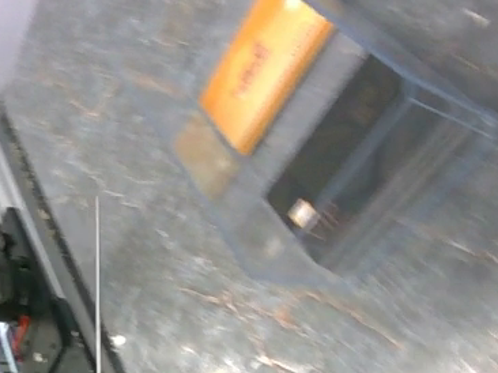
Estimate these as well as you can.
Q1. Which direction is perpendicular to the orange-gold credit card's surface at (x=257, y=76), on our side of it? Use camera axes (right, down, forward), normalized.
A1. (-0.70, -0.17, -0.69)

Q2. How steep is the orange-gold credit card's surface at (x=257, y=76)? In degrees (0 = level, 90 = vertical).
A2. 2°

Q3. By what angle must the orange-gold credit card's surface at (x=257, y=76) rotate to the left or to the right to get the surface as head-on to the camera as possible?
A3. turn it 47° right

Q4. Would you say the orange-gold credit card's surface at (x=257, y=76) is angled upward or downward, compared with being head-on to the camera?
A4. up

